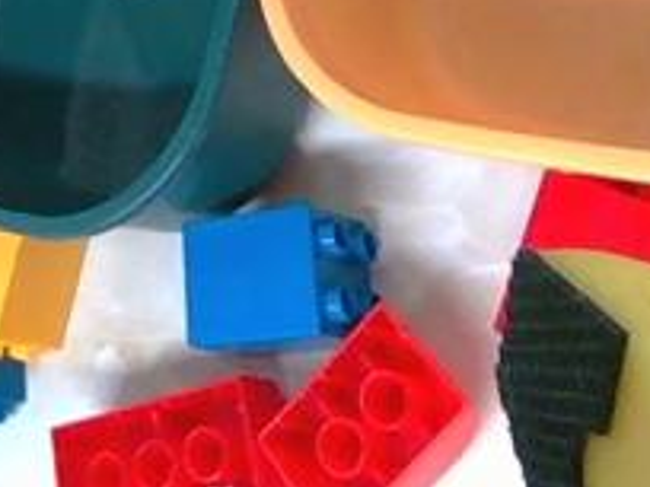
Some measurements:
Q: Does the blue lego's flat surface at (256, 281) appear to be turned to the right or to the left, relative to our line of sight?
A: To the left.
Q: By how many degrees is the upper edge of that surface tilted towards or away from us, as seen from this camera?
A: 7 degrees away from us.
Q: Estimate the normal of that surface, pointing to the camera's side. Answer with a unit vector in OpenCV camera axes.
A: x=-0.48, y=-0.13, z=-0.87
